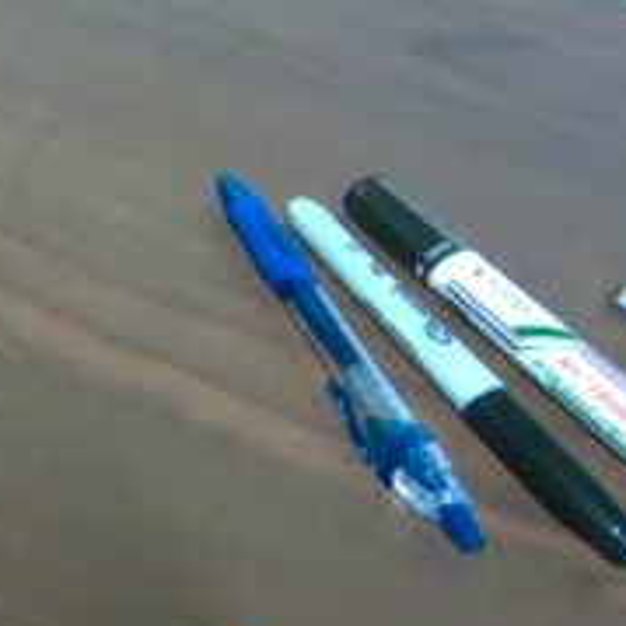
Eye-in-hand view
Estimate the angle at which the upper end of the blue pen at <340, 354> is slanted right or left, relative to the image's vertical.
Left by 33°

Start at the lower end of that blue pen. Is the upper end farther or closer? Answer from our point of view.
Farther

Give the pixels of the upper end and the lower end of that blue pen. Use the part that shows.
<225, 174> and <467, 554>

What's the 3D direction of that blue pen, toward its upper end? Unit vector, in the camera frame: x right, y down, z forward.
x=-0.39, y=-0.71, z=0.60

